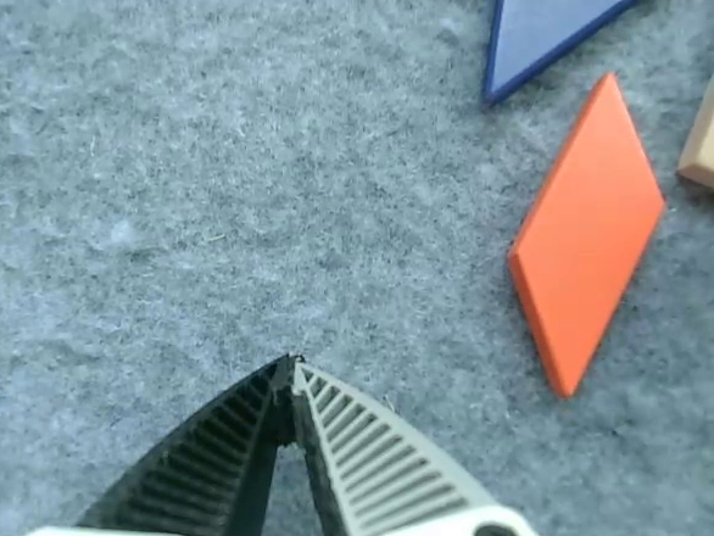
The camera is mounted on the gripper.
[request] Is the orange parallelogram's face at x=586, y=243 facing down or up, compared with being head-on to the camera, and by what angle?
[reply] 10° up.
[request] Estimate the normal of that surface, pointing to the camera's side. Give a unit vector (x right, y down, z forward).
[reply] (0.01, -0.13, -0.99)
